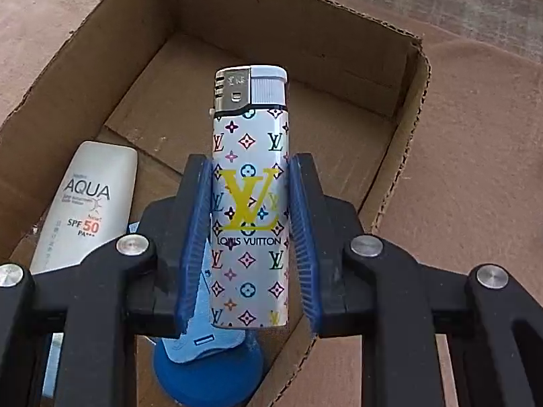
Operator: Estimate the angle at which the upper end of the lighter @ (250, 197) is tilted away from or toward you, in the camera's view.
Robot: 0 degrees.
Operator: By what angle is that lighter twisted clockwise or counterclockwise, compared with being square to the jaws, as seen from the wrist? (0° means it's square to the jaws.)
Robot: 1 degree CCW.
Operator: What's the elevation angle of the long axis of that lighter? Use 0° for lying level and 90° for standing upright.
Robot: 14 degrees.
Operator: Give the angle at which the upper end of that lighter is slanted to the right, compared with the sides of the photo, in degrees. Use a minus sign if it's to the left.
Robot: 0
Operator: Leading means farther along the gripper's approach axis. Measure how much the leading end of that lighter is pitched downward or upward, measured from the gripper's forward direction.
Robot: 56 degrees up.
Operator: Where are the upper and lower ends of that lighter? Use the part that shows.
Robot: (249, 64) and (251, 329)
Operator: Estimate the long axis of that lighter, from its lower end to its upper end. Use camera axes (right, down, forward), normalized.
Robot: [-0.02, -1.00, -0.01]
